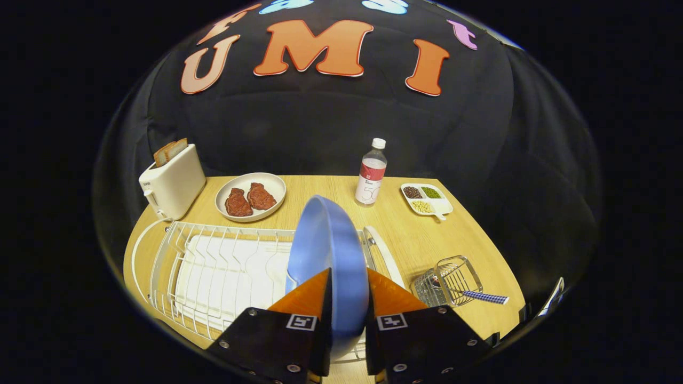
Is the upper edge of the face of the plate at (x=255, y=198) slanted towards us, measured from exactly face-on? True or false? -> false
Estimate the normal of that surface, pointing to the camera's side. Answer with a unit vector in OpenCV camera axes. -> [0.15, -0.79, -0.60]
